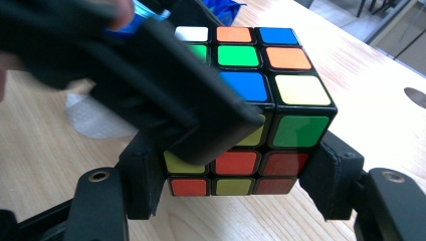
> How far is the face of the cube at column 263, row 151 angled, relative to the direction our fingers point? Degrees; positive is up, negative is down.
-26
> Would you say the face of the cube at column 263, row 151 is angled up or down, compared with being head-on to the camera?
down
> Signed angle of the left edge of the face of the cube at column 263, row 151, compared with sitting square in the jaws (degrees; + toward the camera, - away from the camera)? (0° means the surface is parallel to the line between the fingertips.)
2
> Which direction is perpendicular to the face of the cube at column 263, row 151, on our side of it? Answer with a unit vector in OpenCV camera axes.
(0.04, 0.69, -0.72)
